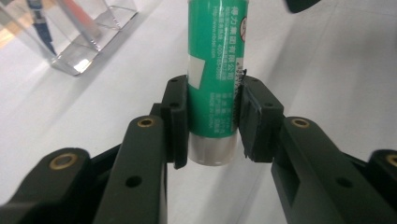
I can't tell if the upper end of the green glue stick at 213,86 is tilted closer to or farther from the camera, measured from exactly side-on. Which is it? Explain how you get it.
Ends: upper 218,0; lower 209,165
Axis, lower to upper (right, down, forward): x=0.03, y=-0.95, z=-0.30
Result: closer
